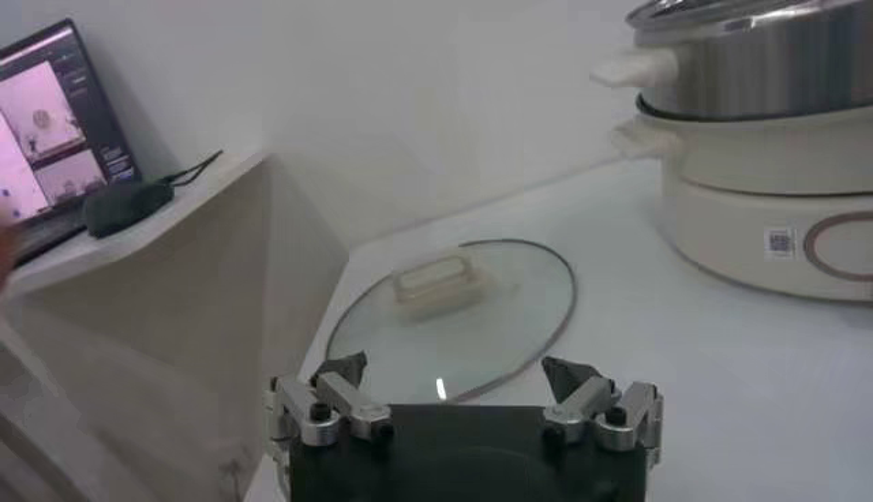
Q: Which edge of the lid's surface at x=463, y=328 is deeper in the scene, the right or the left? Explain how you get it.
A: Normal (right, down, forward): (-0.34, -0.83, -0.44)
Result: left
